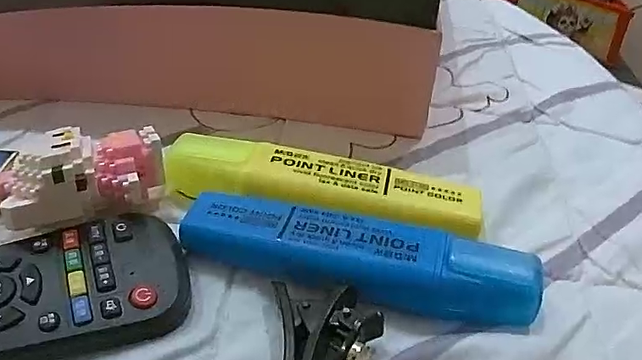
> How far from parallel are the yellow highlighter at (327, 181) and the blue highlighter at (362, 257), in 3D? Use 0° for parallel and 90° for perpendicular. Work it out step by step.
Ends: right (490, 212); left (163, 157)
Axis, left to right (right, down, forward): [0.98, 0.16, -0.10]
Other ends: right (542, 304); left (182, 211)
Other axis, left to right: [0.95, 0.22, -0.20]
Result: 7 degrees
